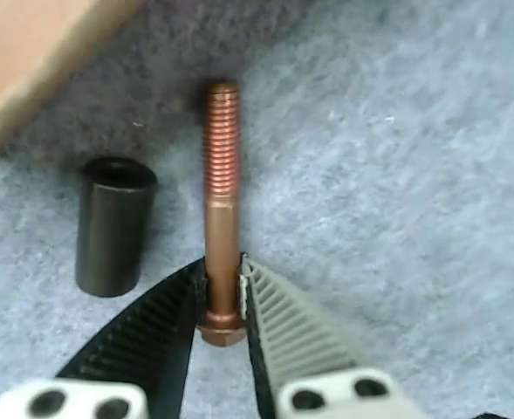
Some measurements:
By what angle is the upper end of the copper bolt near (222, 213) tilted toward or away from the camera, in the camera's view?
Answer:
25 degrees toward the camera
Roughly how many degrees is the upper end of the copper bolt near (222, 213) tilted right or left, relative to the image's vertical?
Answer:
0 degrees
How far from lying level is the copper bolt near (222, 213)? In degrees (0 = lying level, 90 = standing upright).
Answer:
9 degrees
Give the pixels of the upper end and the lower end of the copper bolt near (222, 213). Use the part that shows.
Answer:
(221, 81) and (223, 346)
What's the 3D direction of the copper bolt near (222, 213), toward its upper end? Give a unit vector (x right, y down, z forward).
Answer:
[0.02, -0.93, -0.37]
